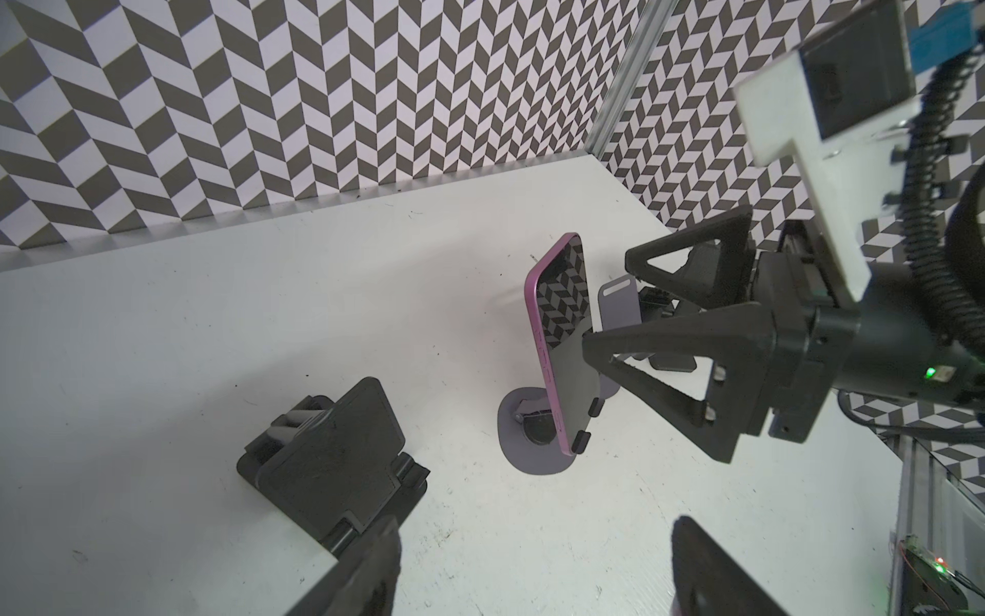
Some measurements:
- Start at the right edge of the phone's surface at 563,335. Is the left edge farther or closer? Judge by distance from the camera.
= closer
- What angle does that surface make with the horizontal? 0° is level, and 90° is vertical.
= 53 degrees
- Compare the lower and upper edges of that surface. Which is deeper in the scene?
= the lower edge
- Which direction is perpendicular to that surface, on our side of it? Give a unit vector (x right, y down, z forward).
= (0.80, 0.09, -0.60)
